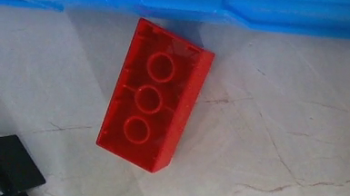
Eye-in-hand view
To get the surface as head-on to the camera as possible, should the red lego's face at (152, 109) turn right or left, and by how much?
Turn it right by 25°
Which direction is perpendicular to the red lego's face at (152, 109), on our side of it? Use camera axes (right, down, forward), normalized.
[-0.38, -0.02, -0.93]
